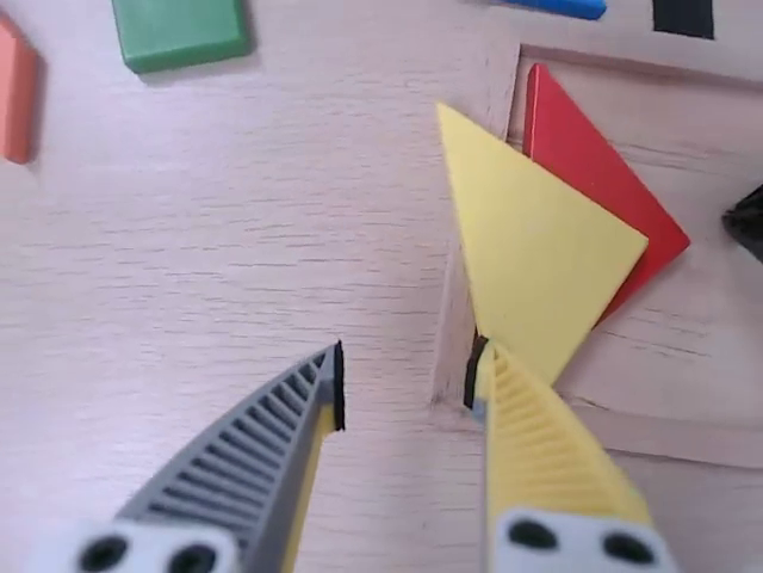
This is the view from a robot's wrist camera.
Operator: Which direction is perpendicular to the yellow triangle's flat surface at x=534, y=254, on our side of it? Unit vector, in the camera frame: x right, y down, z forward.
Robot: [0.03, 0.01, -1.00]
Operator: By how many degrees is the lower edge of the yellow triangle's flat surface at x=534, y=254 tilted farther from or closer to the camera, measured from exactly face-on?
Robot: 3° closer to the camera
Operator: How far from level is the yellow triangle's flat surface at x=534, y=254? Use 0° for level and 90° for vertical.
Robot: 1°
